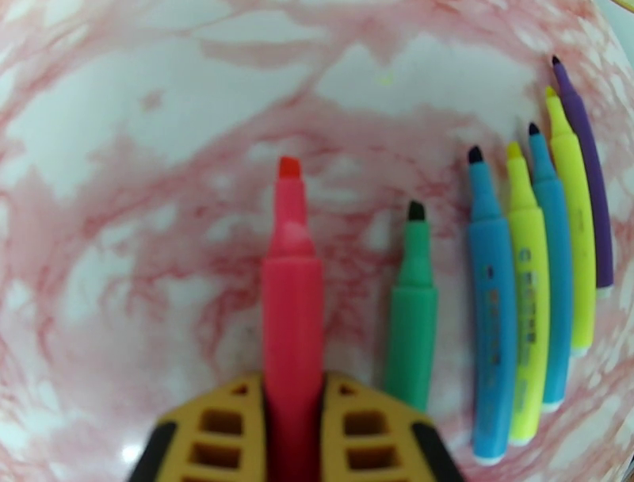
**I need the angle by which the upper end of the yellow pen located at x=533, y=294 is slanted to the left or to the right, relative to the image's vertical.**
2 degrees to the left

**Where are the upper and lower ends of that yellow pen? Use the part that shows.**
x=510, y=143 and x=521, y=445

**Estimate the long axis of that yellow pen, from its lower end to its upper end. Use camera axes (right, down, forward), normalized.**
(-0.12, -0.99, 0.06)

